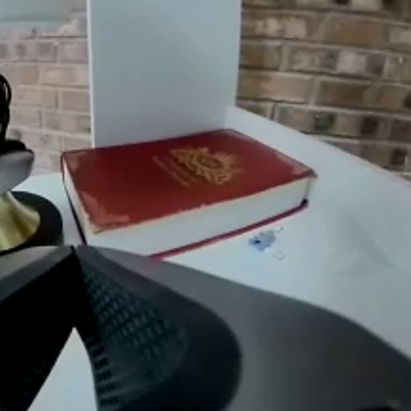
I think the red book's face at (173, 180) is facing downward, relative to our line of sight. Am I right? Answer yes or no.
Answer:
no
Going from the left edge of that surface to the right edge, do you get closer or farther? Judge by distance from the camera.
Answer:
farther
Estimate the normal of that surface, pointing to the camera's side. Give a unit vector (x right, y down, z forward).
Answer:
x=0.13, y=-0.83, z=-0.55
